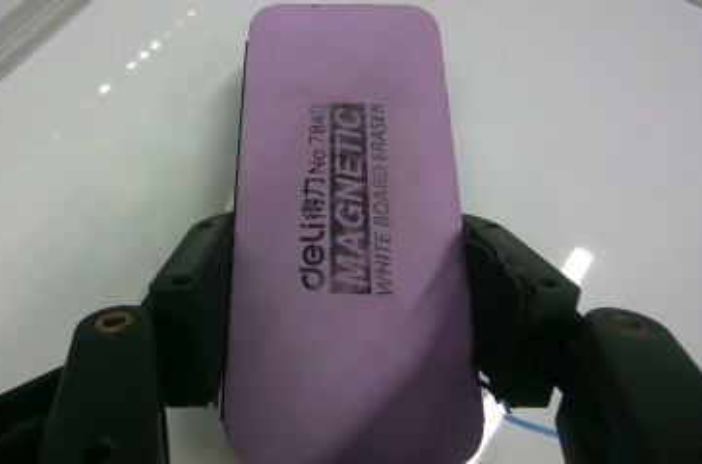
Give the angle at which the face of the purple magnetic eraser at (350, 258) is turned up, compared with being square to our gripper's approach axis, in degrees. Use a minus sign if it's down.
35
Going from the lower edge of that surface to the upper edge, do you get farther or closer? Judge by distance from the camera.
farther
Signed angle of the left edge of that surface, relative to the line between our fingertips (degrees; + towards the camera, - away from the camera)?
0
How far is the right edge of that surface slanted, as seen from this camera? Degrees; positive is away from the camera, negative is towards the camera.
7
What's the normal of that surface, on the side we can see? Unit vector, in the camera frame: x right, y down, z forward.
(0.11, -0.30, -0.95)
